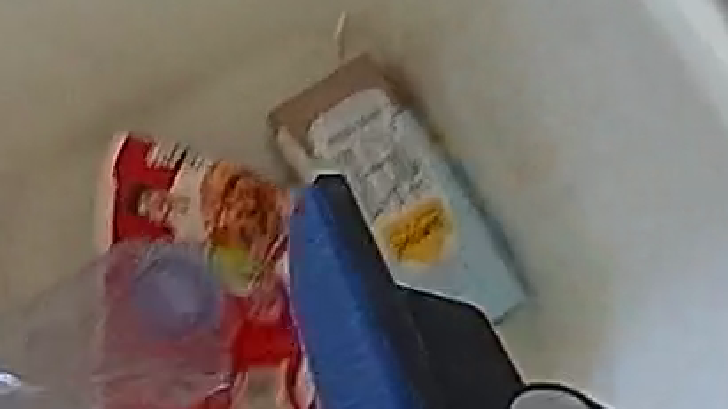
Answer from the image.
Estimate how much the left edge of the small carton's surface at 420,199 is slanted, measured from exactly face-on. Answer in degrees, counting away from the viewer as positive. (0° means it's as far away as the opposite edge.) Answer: -4
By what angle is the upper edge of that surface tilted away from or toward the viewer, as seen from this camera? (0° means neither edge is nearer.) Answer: away by 9 degrees
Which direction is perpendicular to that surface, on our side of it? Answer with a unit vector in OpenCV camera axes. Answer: x=0.02, y=-0.16, z=-0.99
